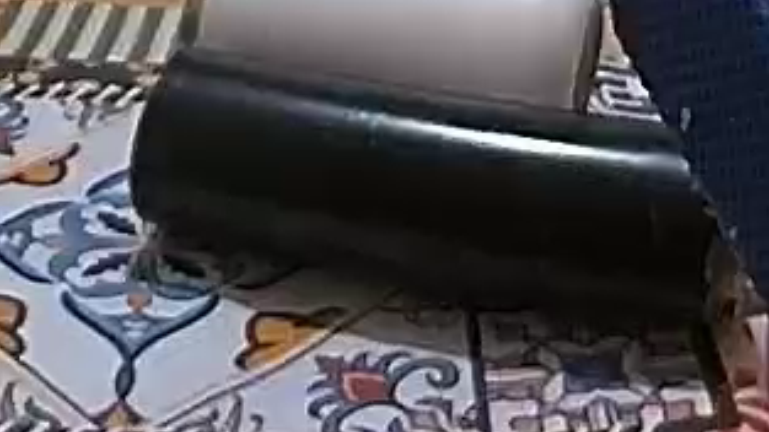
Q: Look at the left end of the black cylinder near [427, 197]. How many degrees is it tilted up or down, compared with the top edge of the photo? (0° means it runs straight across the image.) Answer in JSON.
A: {"direction": "up", "degrees": 10}
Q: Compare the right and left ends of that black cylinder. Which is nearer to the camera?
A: the right end
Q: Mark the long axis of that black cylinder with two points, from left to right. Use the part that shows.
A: [134, 135] and [720, 241]
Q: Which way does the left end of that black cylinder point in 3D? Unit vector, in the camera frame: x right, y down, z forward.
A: x=-0.95, y=-0.22, z=0.21
